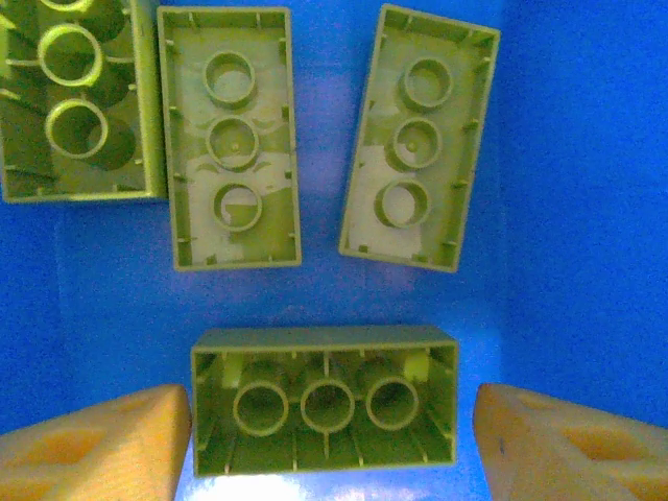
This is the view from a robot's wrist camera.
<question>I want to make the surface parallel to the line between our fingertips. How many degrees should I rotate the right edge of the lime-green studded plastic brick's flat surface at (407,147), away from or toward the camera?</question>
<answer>turn it toward the camera by 6 deg</answer>
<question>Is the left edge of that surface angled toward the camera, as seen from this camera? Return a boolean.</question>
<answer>true</answer>
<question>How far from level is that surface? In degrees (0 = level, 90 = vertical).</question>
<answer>1 deg</answer>
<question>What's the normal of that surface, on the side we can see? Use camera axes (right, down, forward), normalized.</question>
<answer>[0.12, 0.08, -0.99]</answer>
